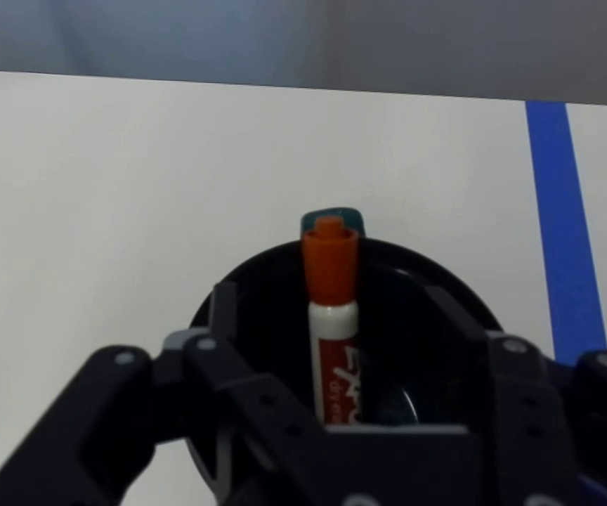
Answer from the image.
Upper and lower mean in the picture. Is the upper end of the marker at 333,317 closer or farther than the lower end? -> closer
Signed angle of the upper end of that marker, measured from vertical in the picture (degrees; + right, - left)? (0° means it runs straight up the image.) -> -3
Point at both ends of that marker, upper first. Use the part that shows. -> 327,215 and 339,424
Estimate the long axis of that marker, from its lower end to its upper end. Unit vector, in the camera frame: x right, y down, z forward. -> x=-0.06, y=-0.96, z=-0.27
